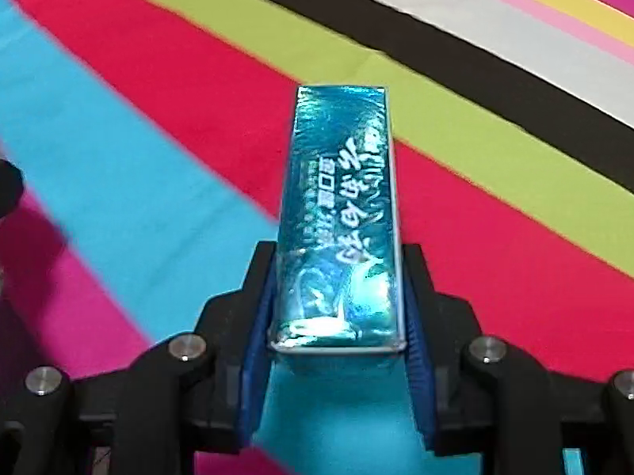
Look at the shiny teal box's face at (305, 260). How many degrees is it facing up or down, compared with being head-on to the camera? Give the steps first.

Normal (right, down, forward): x=-0.03, y=-0.44, z=-0.90
Result: 23° up.

